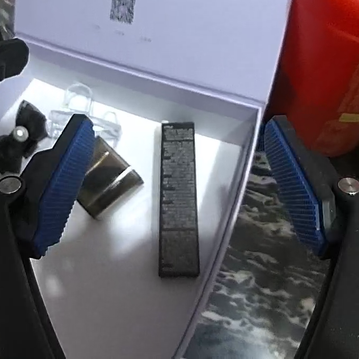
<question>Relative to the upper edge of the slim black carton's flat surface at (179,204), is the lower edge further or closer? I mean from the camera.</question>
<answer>Closer.</answer>
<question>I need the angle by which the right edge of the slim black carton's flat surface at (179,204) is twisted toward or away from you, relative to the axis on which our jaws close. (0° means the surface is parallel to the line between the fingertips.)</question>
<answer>1° toward.</answer>
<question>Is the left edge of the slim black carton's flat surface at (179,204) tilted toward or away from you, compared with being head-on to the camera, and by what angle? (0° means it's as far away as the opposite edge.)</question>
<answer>1° away.</answer>
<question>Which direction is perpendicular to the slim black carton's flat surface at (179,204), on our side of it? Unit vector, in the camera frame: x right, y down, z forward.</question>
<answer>(-0.01, -0.40, -0.92)</answer>
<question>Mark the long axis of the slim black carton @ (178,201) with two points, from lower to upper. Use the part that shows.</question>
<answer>(180,278) and (177,122)</answer>
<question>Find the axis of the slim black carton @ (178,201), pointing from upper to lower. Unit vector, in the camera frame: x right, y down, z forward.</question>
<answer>(0.01, 0.92, -0.40)</answer>
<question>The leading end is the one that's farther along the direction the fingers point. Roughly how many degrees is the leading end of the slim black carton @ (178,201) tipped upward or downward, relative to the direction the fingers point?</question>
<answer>26° up.</answer>
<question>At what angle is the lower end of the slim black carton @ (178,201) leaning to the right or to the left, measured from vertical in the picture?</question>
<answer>1° right.</answer>
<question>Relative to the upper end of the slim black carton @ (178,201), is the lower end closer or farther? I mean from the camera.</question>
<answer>Closer.</answer>
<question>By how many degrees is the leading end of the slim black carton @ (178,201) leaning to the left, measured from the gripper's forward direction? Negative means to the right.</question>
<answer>1</answer>
